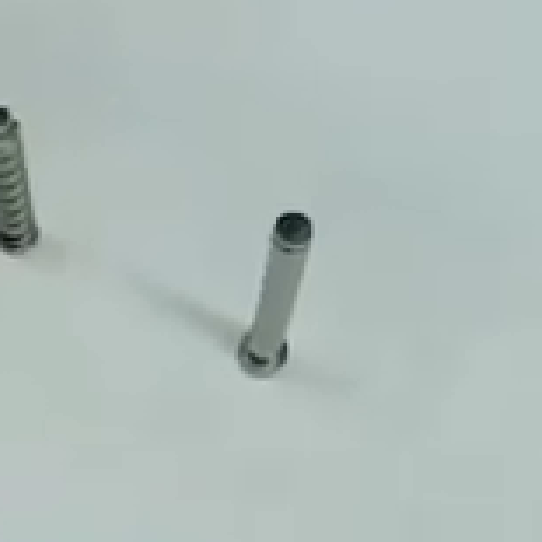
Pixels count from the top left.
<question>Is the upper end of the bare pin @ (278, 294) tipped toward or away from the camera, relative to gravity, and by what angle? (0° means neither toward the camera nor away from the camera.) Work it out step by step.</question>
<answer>Ends: upper (296, 211); lower (255, 375)
Axis, lower to upper (right, down, forward): x=0.13, y=-0.63, z=-0.76
Up: x=0.13, y=-0.63, z=-0.77
Result: 0°</answer>
